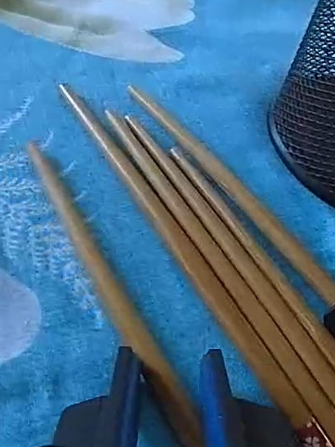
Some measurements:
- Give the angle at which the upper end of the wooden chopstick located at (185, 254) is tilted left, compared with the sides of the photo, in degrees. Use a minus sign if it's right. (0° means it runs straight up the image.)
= 35
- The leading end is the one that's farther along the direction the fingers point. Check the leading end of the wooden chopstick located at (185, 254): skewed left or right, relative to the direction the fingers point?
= left
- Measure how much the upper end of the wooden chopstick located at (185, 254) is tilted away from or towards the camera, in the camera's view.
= away by 27 degrees
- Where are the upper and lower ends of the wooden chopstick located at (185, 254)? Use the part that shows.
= (63, 82) and (306, 427)
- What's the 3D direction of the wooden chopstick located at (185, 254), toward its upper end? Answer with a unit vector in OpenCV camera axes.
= x=-0.52, y=-0.73, z=0.45
